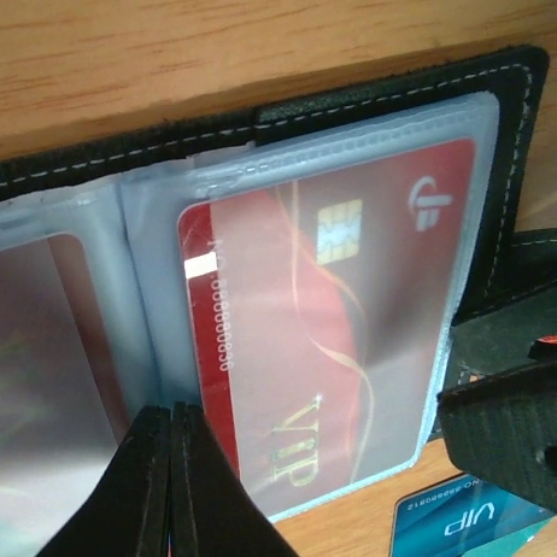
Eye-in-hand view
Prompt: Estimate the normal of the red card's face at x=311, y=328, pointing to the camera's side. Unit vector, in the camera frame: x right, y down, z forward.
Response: [0.47, 0.45, -0.76]

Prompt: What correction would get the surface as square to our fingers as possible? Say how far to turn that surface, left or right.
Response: Turn it left by 18°

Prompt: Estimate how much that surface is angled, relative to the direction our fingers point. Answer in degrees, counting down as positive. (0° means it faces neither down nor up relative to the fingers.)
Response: 0

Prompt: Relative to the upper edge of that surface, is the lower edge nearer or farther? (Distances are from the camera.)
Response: Farther

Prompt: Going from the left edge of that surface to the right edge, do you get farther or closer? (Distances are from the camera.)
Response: Farther

